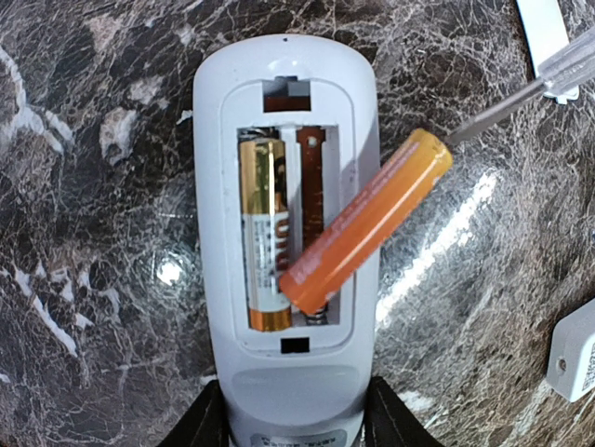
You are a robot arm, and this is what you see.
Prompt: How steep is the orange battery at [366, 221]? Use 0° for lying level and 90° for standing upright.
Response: 9 deg.

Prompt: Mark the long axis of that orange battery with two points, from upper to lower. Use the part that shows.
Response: [438, 139] and [291, 300]

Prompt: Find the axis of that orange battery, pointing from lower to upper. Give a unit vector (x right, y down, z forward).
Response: x=0.64, y=-0.73, z=-0.22

